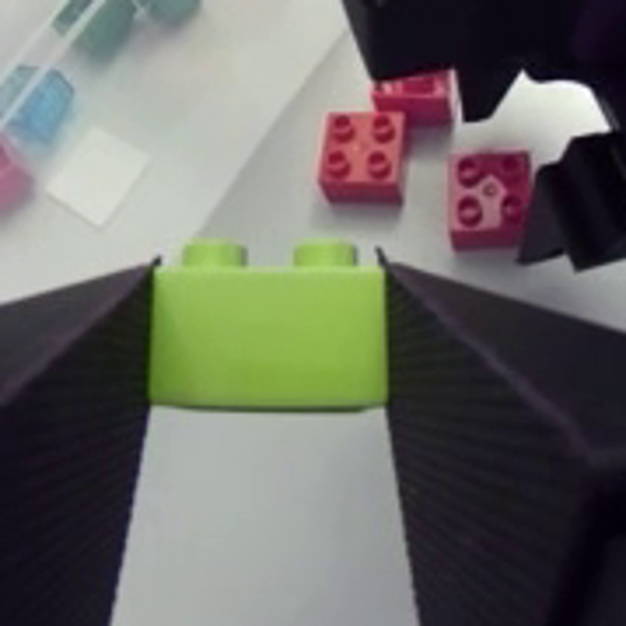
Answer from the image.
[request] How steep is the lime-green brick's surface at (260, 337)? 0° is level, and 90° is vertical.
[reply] 27°
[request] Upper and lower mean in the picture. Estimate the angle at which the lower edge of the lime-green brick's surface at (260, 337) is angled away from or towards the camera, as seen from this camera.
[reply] 6° away from the camera
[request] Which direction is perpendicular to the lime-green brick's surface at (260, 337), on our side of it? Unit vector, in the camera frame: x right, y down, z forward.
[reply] x=0.04, y=0.08, z=-1.00
